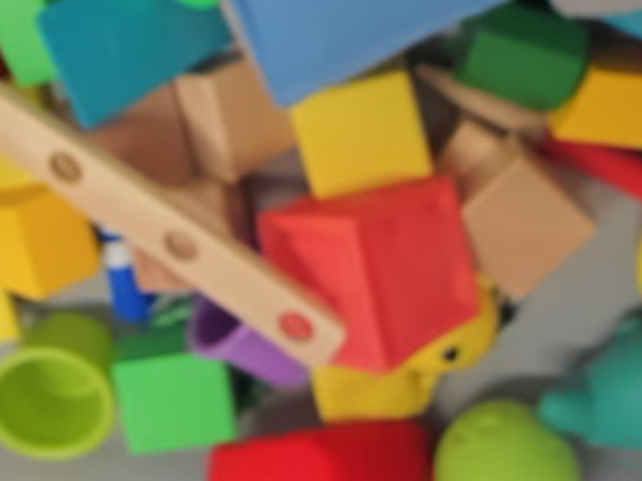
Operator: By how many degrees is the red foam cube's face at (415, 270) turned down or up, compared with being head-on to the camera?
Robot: 9 deg down
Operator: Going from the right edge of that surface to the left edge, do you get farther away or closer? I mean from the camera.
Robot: closer
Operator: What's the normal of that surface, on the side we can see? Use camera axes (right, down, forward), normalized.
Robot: (0.59, 0.11, -0.80)
